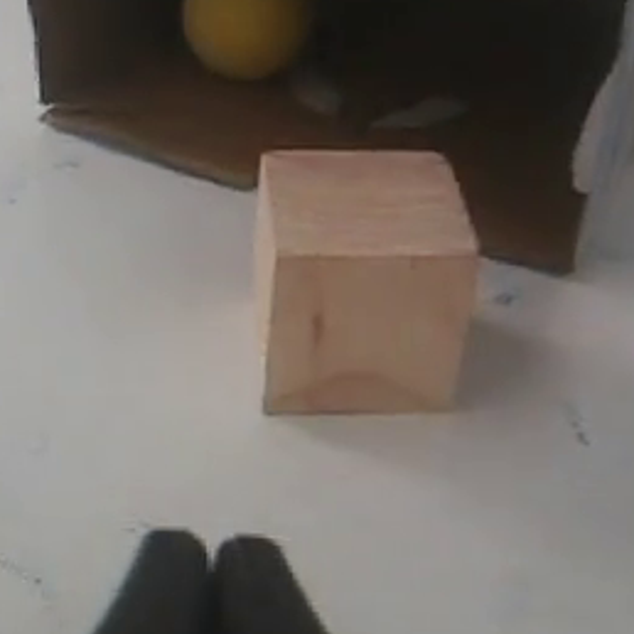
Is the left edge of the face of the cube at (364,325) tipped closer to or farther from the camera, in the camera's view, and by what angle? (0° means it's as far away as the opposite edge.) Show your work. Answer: Normal (right, down, forward): x=0.11, y=0.61, z=-0.78
Result: 10° closer to the camera
